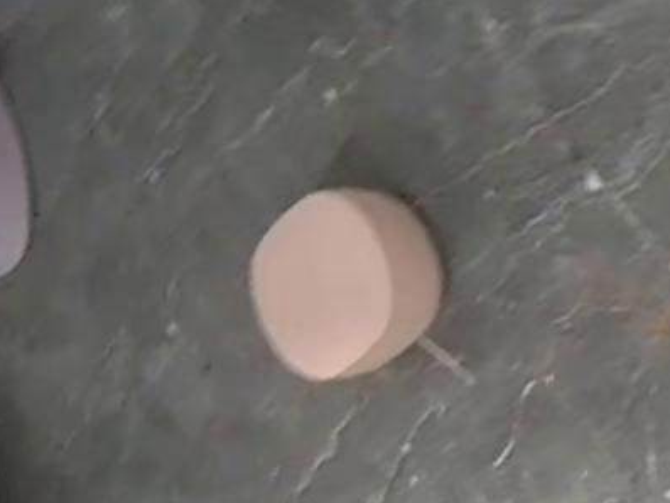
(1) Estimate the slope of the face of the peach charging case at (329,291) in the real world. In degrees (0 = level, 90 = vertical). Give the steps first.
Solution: Normal (right, down, forward): [-0.73, 0.12, -0.67]
Up: [-0.74, 0.12, -0.66]
Result: 1°.
